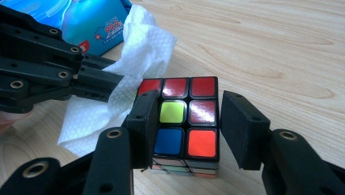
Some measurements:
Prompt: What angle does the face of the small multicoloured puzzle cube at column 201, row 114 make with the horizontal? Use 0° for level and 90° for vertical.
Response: 3 deg.

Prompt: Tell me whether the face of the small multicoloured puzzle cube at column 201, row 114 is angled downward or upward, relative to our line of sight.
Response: Upward.

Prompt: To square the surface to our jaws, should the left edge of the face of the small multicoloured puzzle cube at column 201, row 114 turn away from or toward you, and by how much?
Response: Turn it toward me by 10 deg.

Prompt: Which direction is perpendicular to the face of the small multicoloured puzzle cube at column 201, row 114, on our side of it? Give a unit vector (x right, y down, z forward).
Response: [-0.16, -0.52, -0.84]

